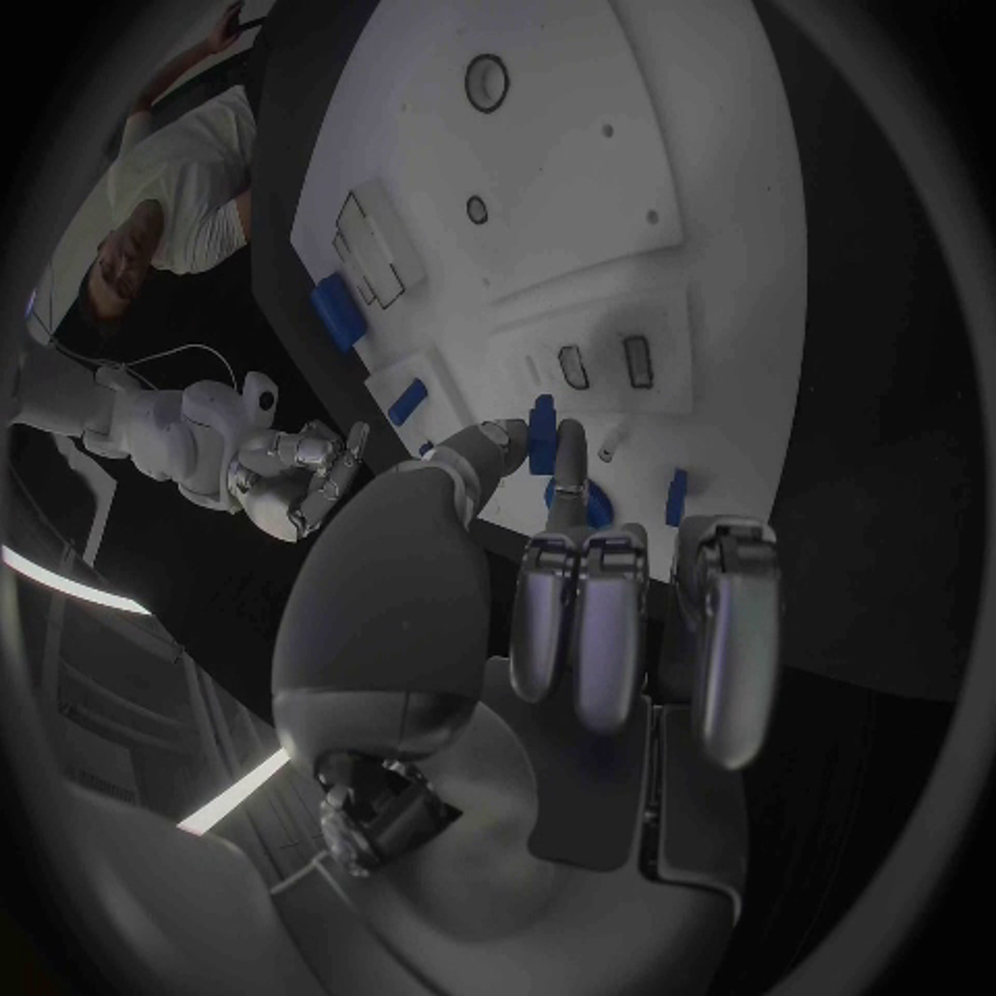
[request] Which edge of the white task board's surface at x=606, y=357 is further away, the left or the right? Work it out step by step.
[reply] Normal (right, down, forward): x=-0.53, y=0.75, z=-0.41
Result: the left edge
